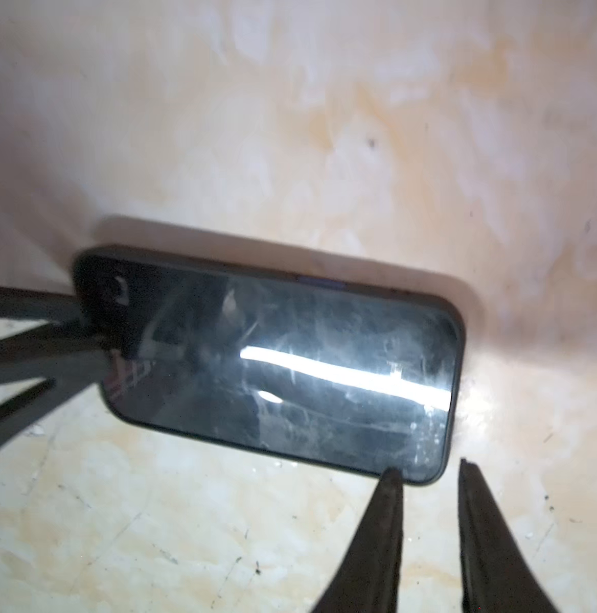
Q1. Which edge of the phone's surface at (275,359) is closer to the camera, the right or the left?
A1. right

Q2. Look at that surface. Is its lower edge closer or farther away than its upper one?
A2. farther away

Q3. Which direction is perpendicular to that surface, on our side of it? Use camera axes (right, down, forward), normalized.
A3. (-0.46, 0.32, -0.83)

